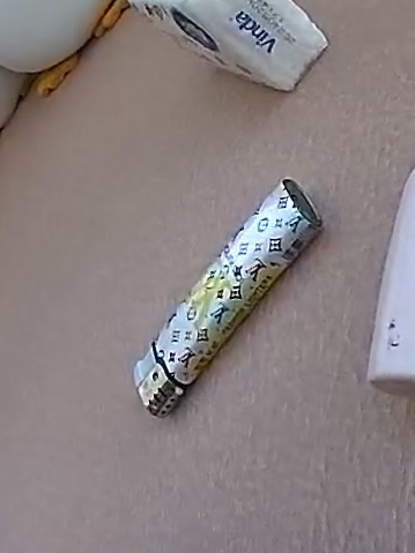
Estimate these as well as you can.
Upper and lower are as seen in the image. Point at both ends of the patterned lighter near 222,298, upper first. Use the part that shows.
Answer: 309,194 and 142,406
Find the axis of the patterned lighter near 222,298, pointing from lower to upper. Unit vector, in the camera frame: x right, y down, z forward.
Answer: [0.58, -0.72, -0.38]
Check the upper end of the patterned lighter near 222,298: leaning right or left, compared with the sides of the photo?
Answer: right
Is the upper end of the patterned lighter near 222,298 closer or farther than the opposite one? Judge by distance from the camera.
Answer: closer
